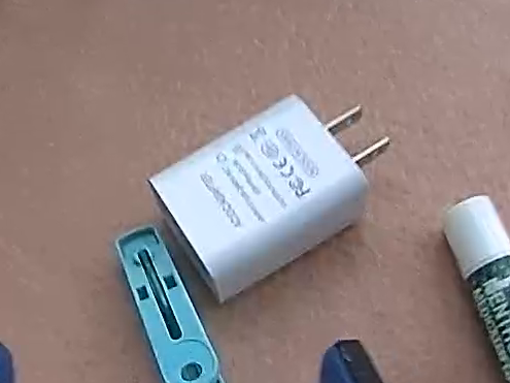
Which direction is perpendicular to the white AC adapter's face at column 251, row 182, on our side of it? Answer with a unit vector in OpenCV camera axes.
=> x=-0.05, y=-0.46, z=-0.89
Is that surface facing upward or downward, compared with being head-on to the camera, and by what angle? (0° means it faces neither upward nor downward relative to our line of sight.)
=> 28° up
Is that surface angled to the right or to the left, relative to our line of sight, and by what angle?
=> 4° left
